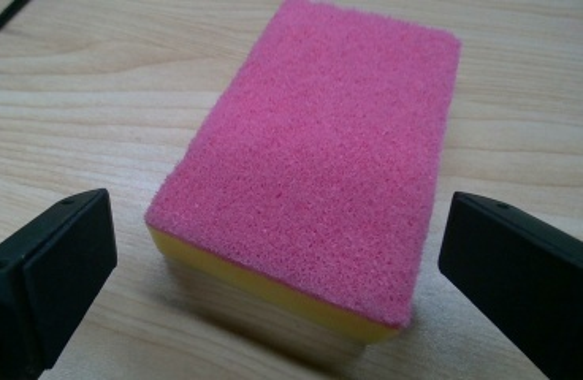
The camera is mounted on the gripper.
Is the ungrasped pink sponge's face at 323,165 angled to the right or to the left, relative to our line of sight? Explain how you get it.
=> Normal (right, down, forward): (0.11, -0.49, -0.86)
Result: to the right
